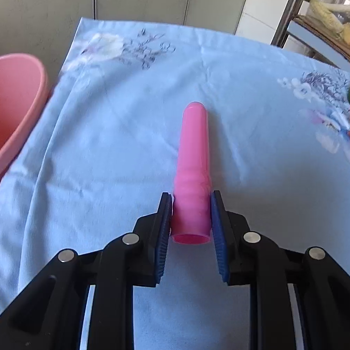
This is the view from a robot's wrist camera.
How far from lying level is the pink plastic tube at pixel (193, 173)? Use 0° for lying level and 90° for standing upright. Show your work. Ends: upper (196, 102); lower (189, 244)
Axis, lower to upper (right, down, forward): [0.09, -0.81, 0.57]
Up: [0.13, -0.48, -0.87]
Result: 5 degrees
